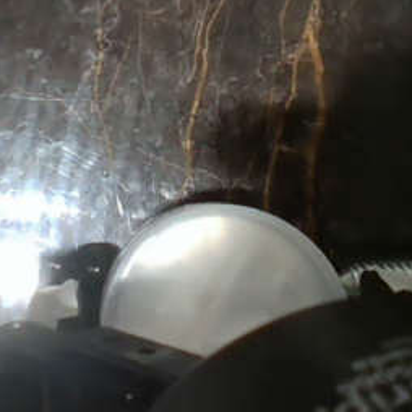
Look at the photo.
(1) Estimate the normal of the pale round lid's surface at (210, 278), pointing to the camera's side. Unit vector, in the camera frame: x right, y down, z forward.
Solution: [0.06, 0.10, -0.99]
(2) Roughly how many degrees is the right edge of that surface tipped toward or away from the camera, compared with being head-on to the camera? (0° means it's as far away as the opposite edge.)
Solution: 4° away
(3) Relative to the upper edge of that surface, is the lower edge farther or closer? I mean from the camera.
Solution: farther
